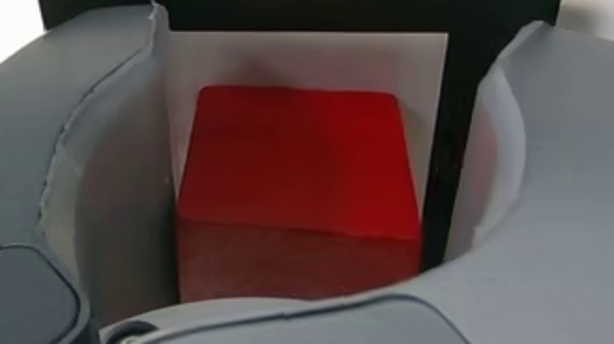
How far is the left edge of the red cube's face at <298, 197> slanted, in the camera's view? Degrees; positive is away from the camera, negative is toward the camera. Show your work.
Normal (right, down, forward): x=0.04, y=-0.78, z=-0.63
Result: -3
